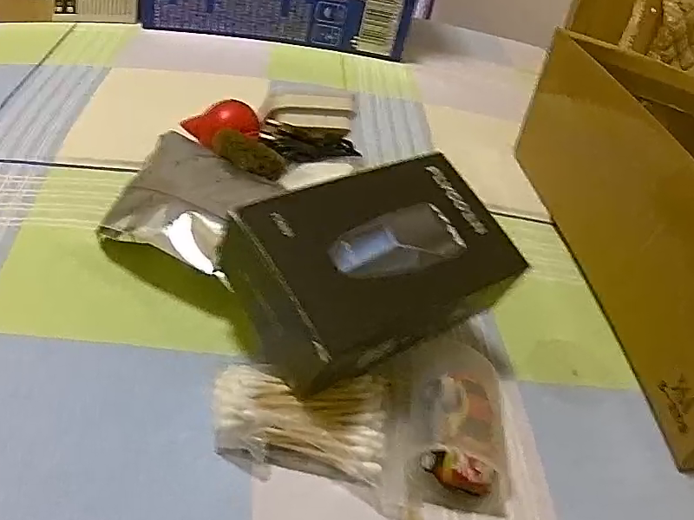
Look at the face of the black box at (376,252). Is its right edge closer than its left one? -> no
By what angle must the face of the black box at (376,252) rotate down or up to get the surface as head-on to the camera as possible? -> turn it 37° down
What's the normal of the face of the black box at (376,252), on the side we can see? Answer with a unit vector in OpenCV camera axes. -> x=0.32, y=-0.56, z=-0.76
